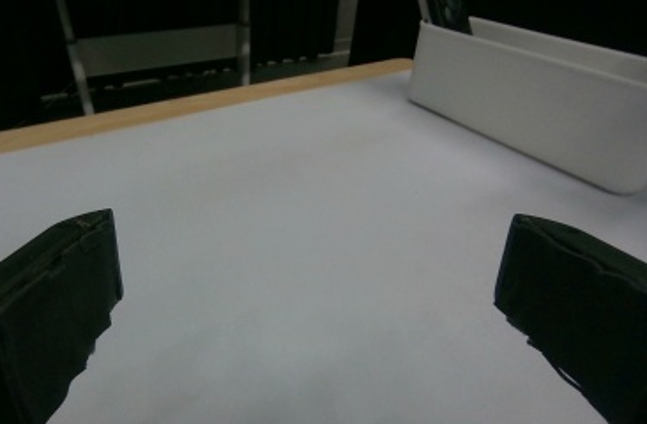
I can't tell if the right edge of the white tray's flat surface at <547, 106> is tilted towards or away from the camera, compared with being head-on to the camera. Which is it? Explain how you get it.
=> Normal (right, down, forward): x=-0.77, y=0.35, z=-0.53
Result: Towards the camera.
